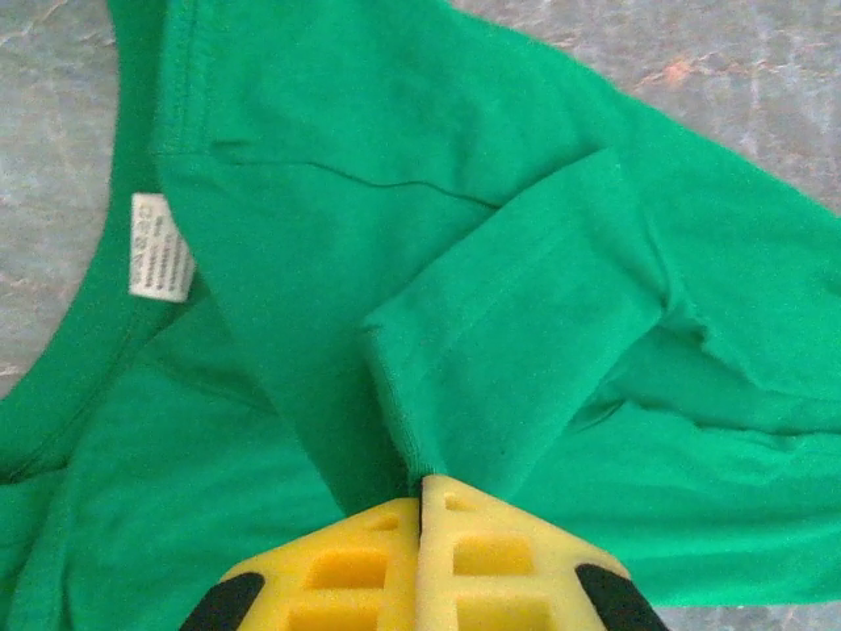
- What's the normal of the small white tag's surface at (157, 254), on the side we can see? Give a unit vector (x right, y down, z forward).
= x=0.36, y=0.05, z=-0.93
